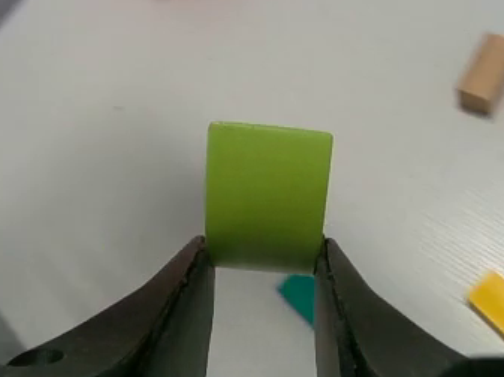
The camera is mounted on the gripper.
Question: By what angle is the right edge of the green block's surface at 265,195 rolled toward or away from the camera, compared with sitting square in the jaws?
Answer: 0°

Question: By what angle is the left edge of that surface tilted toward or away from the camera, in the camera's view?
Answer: away by 3°

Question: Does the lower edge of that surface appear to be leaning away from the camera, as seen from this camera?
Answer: yep

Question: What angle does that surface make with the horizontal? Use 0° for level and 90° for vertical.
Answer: 46°

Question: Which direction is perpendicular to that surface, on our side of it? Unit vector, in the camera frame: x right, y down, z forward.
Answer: x=-0.07, y=0.30, z=-0.95

